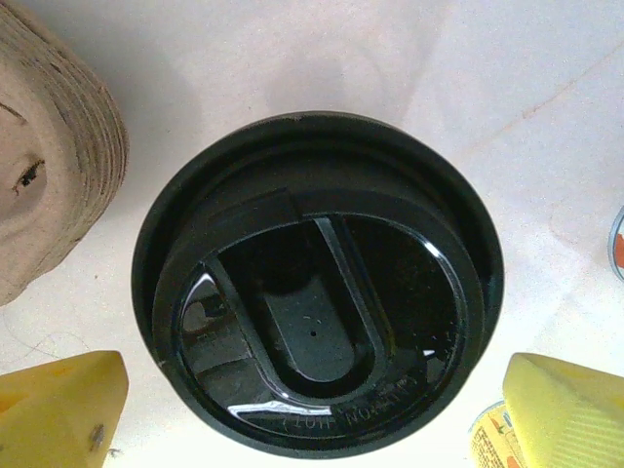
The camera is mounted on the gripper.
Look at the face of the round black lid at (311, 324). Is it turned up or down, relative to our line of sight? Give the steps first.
Normal (right, down, forward): x=0.01, y=0.41, z=-0.91
Result: down
